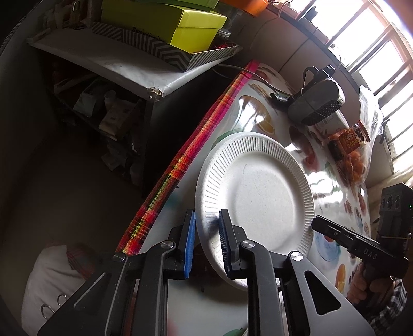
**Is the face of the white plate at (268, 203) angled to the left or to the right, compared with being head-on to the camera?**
Right

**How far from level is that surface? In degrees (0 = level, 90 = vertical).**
2°

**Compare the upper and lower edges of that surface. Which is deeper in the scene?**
Upper

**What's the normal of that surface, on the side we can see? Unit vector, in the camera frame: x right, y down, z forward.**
(0.37, -0.39, -0.84)

